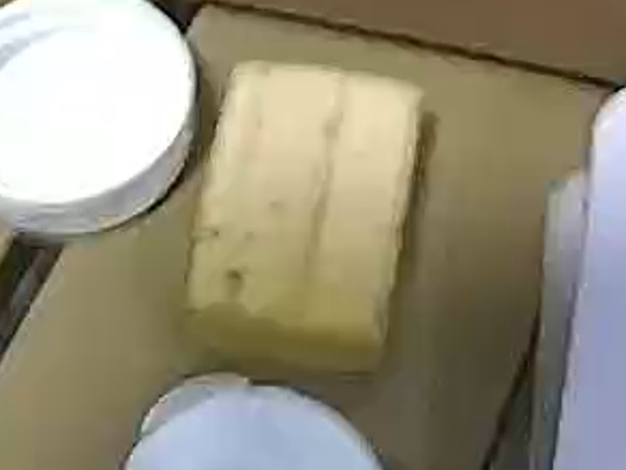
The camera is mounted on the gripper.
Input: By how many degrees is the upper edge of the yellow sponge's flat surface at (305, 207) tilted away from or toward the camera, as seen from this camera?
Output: away by 27 degrees
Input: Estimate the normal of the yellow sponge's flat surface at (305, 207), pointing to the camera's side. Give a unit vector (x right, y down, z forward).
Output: [-0.02, -0.44, -0.90]
